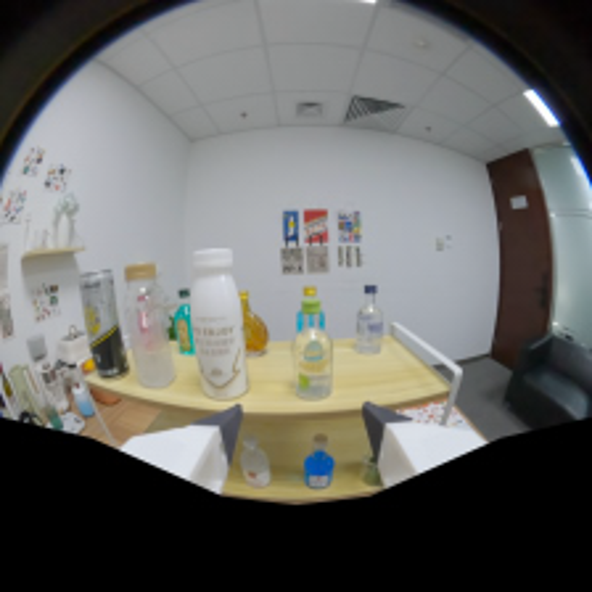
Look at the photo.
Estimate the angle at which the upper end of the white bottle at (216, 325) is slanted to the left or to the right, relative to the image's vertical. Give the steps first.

Ends: upper (209, 251); lower (230, 398)
Result: Left by 8 deg

